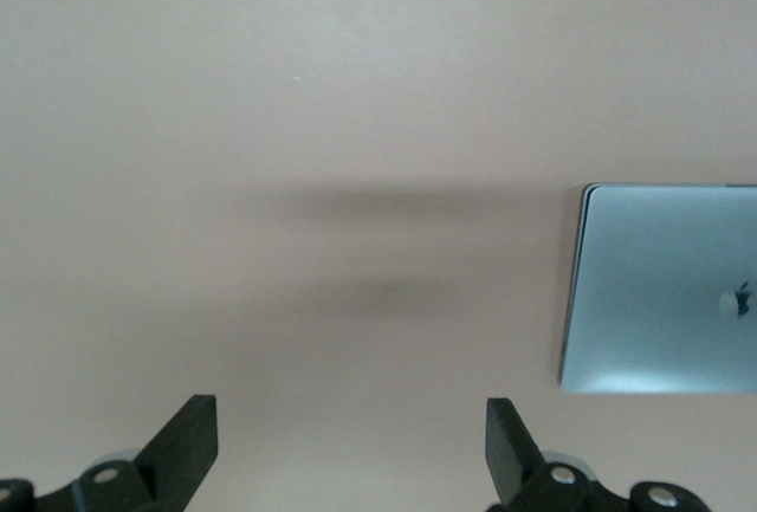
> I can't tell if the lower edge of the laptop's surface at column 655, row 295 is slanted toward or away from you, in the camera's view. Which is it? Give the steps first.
Normal (right, down, forward): x=0.01, y=0.31, z=-0.95
Result: away from me
